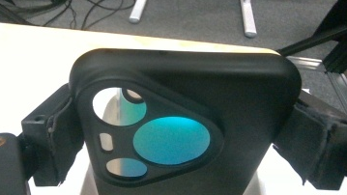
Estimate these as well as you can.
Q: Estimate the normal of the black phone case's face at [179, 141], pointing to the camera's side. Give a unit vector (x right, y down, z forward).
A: x=0.06, y=0.55, z=-0.83
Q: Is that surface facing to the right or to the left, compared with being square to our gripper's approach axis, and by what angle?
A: To the left by 1°
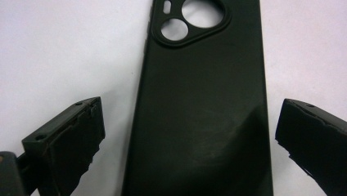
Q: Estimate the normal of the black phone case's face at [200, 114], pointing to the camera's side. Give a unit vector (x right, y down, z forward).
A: x=0.03, y=-0.27, z=-0.96
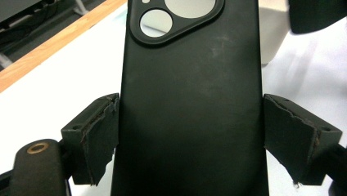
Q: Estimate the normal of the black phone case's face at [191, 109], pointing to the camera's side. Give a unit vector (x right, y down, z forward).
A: x=-0.07, y=-0.17, z=-0.98
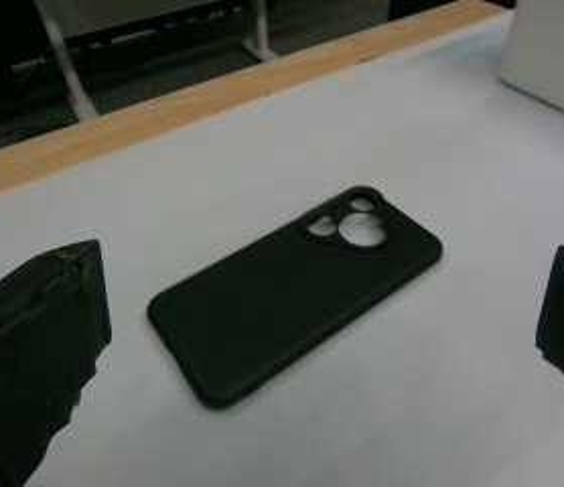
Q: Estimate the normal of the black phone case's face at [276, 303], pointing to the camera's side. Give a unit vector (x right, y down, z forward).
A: x=-0.02, y=-0.67, z=-0.74
